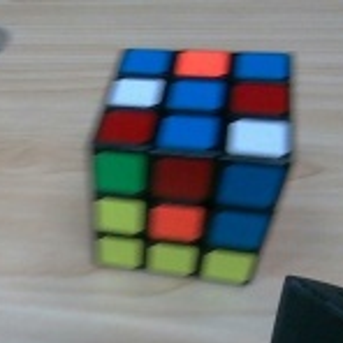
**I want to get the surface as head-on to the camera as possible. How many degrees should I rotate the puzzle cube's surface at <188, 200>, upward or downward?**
turn it upward by 42°

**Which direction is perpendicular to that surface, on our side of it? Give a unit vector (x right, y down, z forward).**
(-0.11, 0.63, -0.77)

